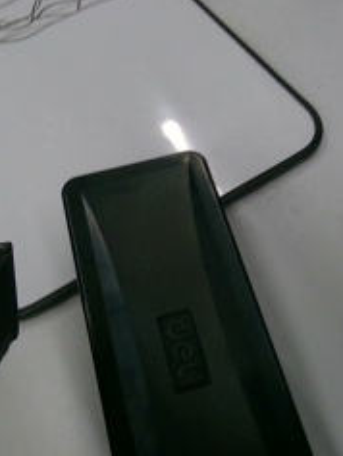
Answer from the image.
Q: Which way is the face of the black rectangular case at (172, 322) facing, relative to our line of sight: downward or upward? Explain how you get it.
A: Normal (right, down, forward): [-0.02, -0.42, -0.91]
Result: upward
